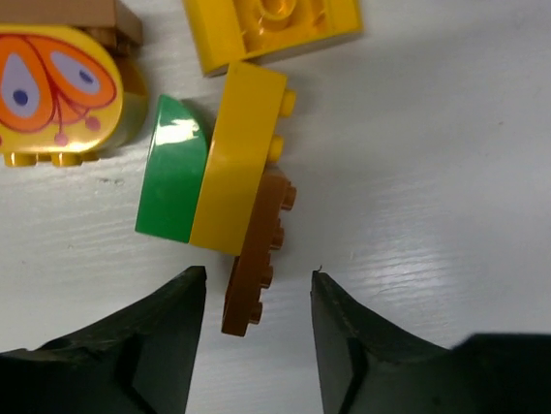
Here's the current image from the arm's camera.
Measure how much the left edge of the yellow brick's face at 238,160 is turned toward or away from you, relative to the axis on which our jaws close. Toward me by 5°.
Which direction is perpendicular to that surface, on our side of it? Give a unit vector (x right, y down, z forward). (0.10, 0.19, -0.98)
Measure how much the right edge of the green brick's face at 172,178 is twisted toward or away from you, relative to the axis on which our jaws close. Away from me by 5°.
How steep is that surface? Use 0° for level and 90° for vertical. 1°.
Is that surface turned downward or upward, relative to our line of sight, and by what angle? Downward by 8°.
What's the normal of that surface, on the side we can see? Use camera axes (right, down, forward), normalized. (0.09, 0.20, -0.98)
